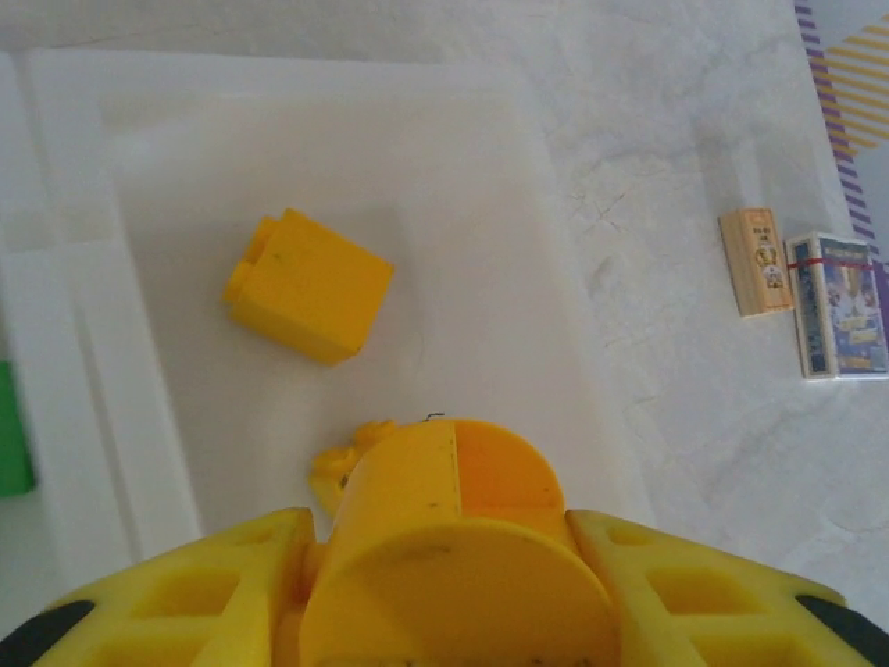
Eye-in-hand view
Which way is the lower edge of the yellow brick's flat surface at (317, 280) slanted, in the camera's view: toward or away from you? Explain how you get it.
Normal (right, down, forward): (0.44, -0.10, -0.89)
Result: toward me

